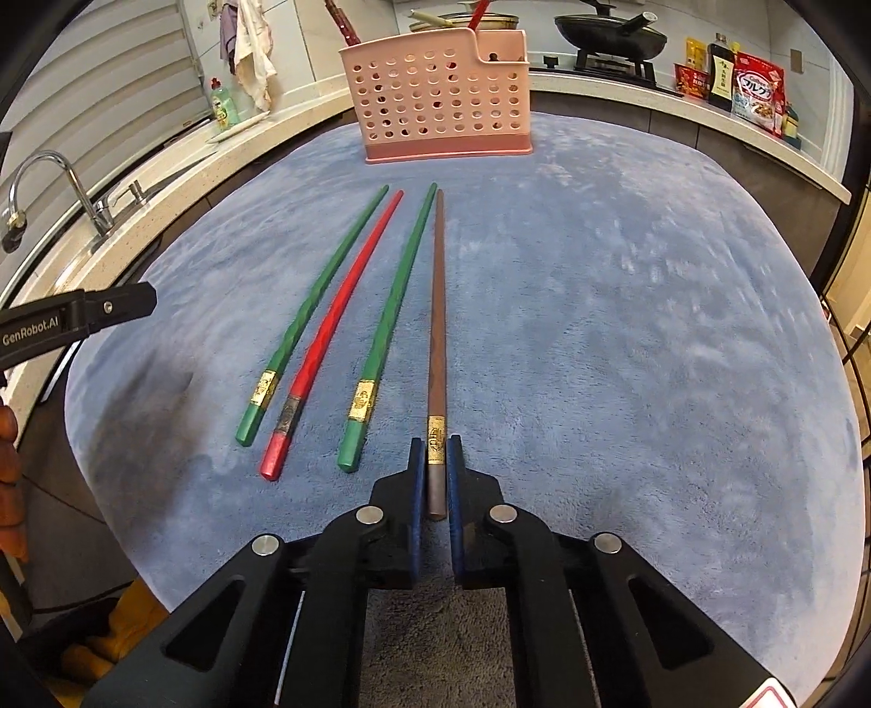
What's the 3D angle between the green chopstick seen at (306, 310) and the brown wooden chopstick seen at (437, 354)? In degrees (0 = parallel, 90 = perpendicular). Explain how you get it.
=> Ends: upper (387, 185); lower (241, 444)
Axis, lower to upper (right, down, forward): x=0.19, y=-0.79, z=0.59
Other ends: upper (439, 189); lower (436, 519)
Other axis, lower to upper: x=0.01, y=-0.78, z=0.63
Result: 10 degrees.
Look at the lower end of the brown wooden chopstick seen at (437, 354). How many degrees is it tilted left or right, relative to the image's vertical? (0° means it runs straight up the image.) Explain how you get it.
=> Ends: lower (436, 519); upper (439, 189)
Result: Left by 1 degree.
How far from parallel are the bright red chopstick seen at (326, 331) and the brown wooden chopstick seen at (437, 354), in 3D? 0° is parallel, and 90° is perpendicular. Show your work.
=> Ends: upper (401, 190); lower (266, 479)
Axis, lower to upper (right, down, forward): x=0.17, y=-0.79, z=0.59
Other ends: upper (439, 189); lower (436, 519)
Other axis, lower to upper: x=0.01, y=-0.78, z=0.63
Result: 9 degrees.
